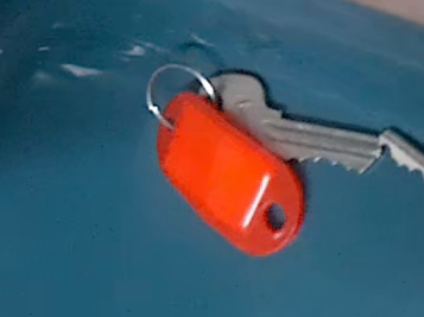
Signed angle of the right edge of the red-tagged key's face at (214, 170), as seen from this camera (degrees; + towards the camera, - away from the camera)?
43

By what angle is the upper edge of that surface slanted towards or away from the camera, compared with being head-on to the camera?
1° away.

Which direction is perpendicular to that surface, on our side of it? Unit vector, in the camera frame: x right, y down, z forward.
[-0.68, -0.02, -0.73]

